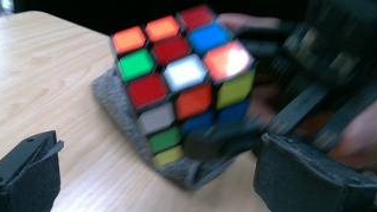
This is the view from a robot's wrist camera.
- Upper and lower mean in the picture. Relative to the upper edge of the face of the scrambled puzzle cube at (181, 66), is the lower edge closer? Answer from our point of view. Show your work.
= Normal (right, down, forward): (0.04, -0.58, -0.82)
Result: Yes
